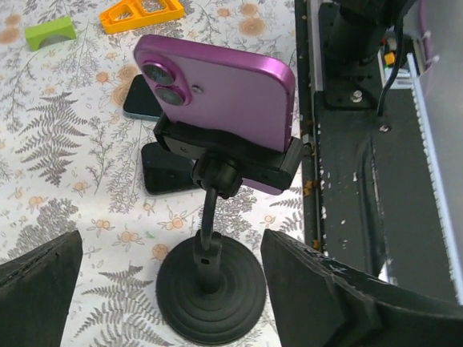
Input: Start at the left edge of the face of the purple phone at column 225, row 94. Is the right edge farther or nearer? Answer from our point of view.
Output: nearer
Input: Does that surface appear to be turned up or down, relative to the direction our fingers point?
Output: down
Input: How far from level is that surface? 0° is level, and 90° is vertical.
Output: 82°
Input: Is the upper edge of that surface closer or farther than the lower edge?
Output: closer
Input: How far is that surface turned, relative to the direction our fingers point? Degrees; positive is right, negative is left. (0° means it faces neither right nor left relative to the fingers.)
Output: -25
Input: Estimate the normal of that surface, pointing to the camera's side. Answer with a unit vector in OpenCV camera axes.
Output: x=-0.34, y=0.87, z=-0.35
